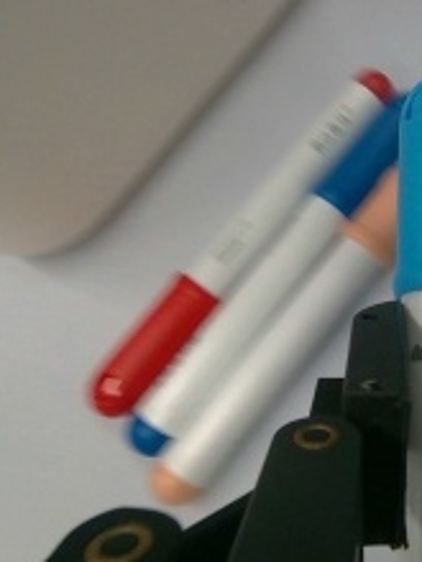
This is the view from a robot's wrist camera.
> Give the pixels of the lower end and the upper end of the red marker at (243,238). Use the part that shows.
(98,410) and (383,74)
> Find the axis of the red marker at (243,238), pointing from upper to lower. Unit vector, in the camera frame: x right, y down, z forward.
x=-0.63, y=0.78, z=0.00
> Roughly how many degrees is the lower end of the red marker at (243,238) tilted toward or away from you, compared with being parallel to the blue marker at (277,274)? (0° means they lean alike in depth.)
0 degrees.
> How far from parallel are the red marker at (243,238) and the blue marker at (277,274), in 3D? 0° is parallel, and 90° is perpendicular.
1 degree.
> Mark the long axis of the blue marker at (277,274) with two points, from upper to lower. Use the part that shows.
(409,106) and (139,450)
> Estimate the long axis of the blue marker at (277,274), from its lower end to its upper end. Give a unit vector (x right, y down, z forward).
x=0.61, y=-0.79, z=0.00
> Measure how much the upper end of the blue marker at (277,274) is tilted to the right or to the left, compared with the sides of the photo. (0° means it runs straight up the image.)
Right by 38 degrees.
